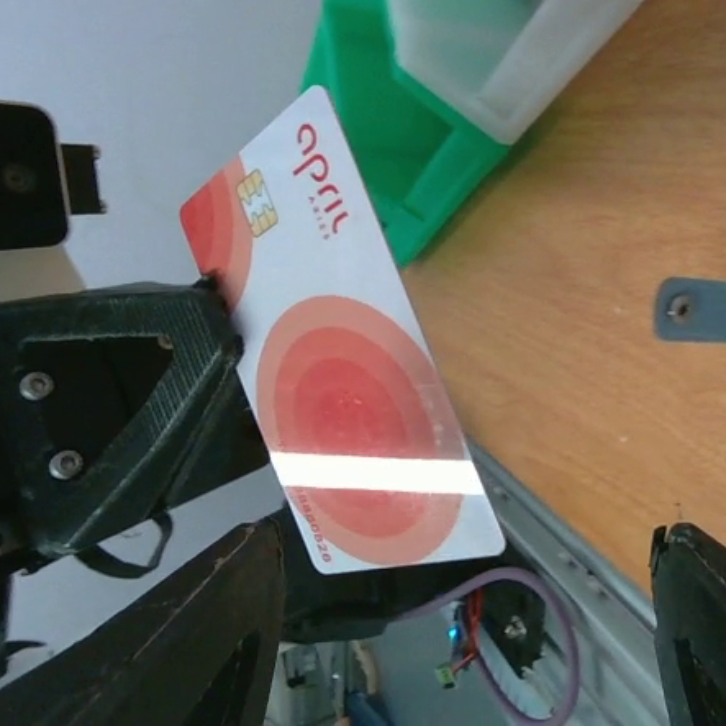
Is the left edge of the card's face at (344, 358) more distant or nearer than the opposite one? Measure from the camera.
More distant
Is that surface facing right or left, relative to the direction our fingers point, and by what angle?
35 degrees left
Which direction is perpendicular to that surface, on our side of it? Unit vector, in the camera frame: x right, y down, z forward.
x=-0.69, y=0.27, z=-0.67
